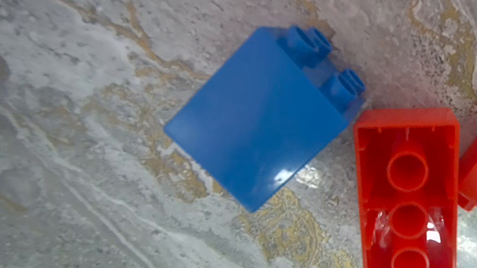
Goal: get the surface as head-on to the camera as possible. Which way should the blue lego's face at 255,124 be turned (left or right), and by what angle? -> Turn it right by 26°.
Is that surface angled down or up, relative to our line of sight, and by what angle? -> Down by 18°.
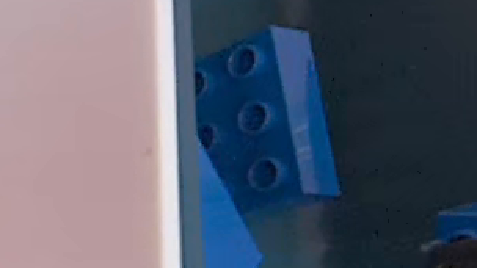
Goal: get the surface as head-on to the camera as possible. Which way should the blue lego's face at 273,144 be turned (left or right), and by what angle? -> Turn it right by 28°.
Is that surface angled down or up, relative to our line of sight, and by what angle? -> Up by 7°.
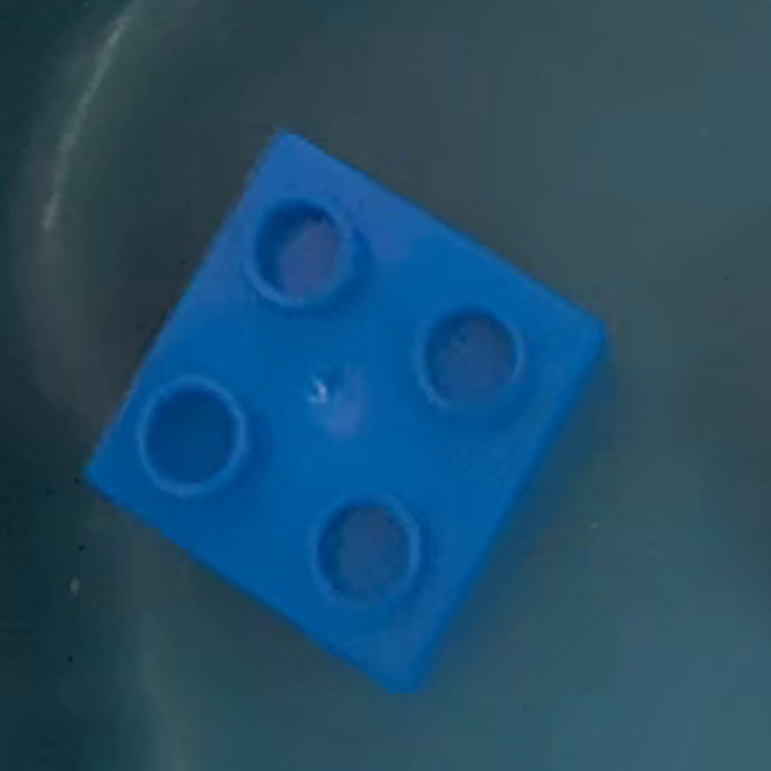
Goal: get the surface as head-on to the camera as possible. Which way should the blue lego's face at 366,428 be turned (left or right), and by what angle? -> Turn it right by 9°.
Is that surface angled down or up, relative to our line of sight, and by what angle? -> 0°.
